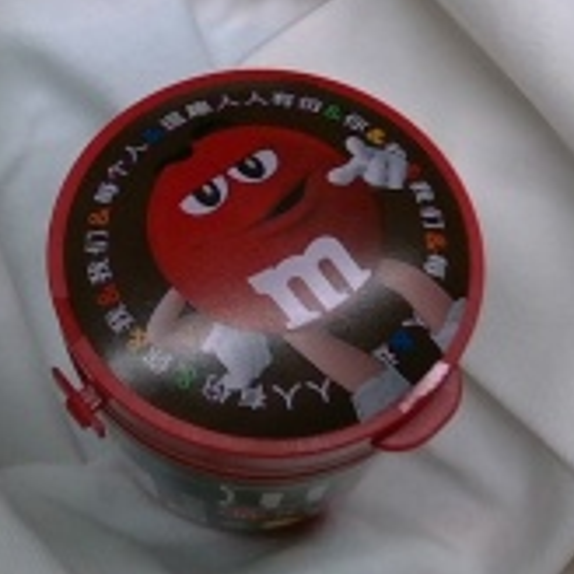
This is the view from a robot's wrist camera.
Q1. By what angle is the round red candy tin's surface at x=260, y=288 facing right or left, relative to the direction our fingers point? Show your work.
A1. Normal (right, down, forward): (0.06, -0.40, -0.92)
Fingers: (-0.03, -0.32, 0.95)
Result: 2° right.

